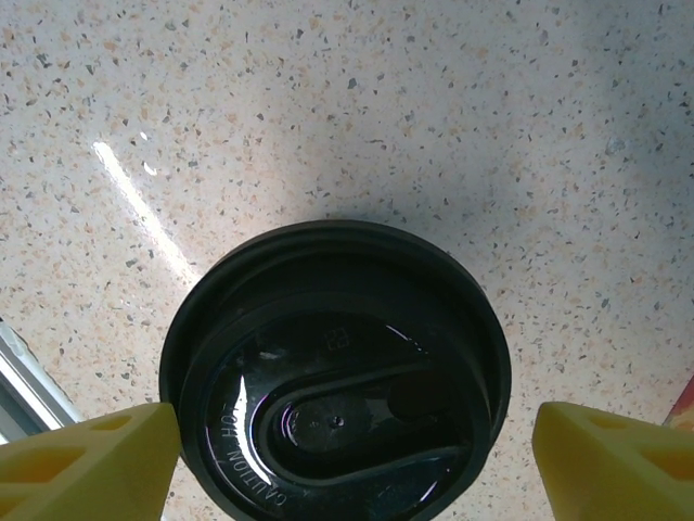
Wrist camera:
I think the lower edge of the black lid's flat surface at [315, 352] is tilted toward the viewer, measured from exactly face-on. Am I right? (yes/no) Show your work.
Normal (right, down, forward): [0.01, 0.30, -0.95]
Result: No
